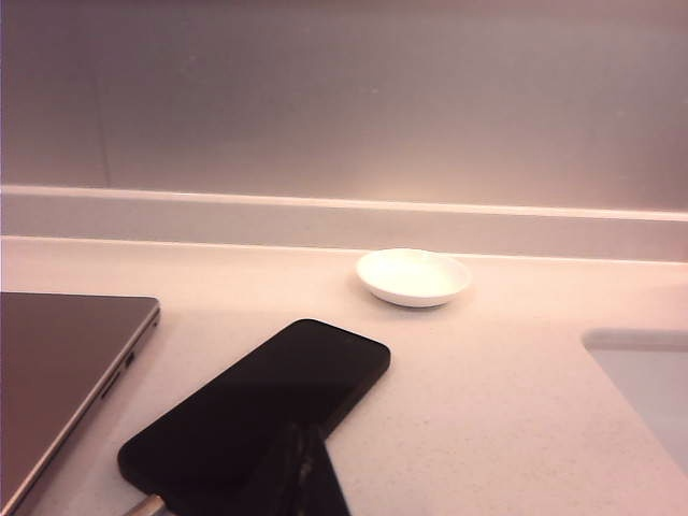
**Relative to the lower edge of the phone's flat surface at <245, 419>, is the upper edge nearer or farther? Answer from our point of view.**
Farther

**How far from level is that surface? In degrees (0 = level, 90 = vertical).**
1 degree

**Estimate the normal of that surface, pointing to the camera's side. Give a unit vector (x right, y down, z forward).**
x=0.03, y=-0.92, z=-0.40

